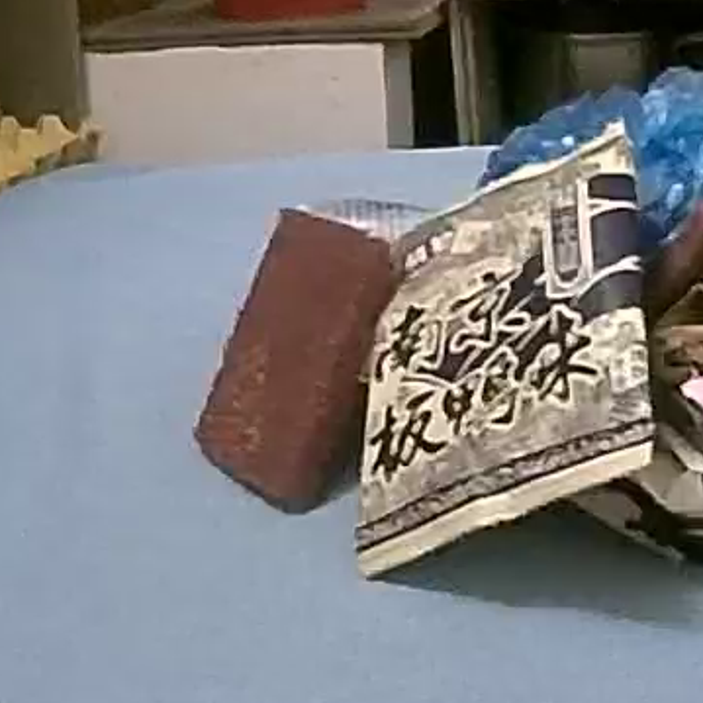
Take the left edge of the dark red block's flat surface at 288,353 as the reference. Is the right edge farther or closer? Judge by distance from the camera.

closer

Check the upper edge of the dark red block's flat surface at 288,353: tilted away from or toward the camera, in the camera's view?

away from the camera

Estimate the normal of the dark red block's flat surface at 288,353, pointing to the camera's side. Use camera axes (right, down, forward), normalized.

x=-0.69, y=-0.24, z=-0.68

